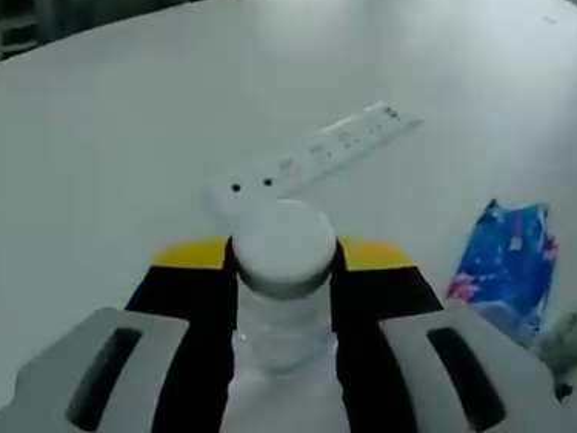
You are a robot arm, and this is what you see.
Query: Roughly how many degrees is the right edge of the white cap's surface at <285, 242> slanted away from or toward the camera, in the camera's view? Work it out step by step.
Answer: Normal (right, down, forward): [0.00, -0.64, -0.77]
Result: 1 deg toward.
